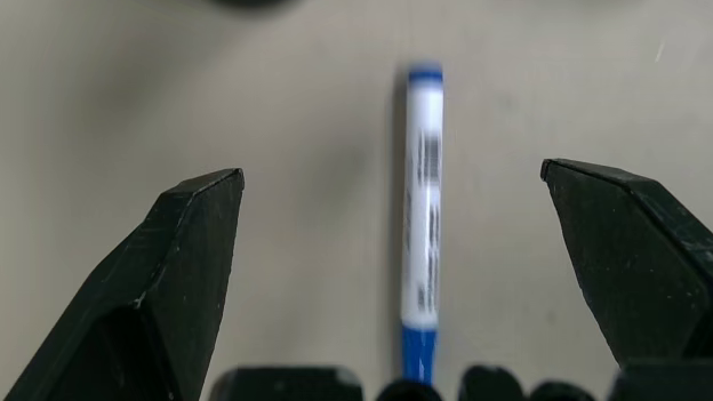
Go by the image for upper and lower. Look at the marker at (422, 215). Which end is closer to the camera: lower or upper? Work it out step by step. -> Ends: lower (417, 382); upper (426, 64)
Axis, upper to lower (right, down, forward): x=-0.04, y=0.99, z=0.10
Result: Upper.
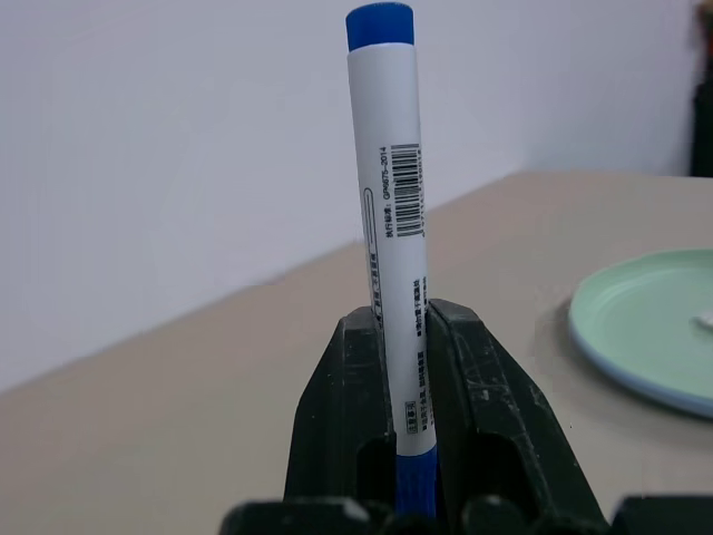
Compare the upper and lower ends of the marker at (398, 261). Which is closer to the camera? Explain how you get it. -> Ends: upper (376, 3); lower (419, 517)
Axis, lower to upper (right, down, forward): x=-0.10, y=-0.97, z=-0.23
Result: Upper.
